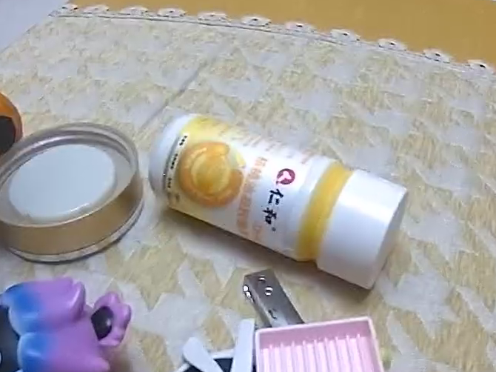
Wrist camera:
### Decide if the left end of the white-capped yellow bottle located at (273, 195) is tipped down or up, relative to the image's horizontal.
Up.

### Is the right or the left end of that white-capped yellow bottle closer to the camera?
Right.

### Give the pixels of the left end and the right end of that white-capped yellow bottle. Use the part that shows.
(151, 151) and (393, 244)

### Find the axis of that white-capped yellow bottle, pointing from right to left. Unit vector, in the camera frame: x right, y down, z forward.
(-0.88, -0.33, 0.35)

